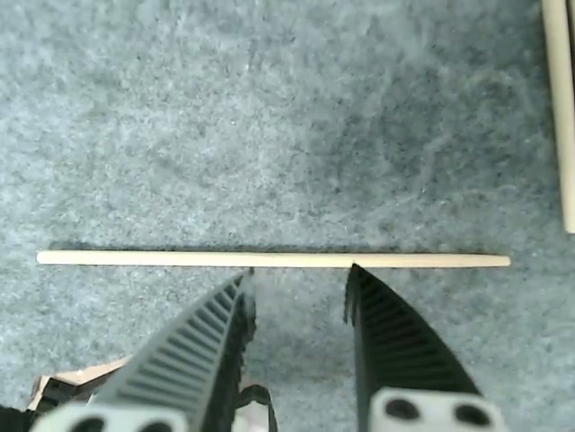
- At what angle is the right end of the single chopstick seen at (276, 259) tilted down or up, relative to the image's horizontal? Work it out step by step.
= Ends: right (510, 262); left (37, 258)
Result: Down by 1 degree.
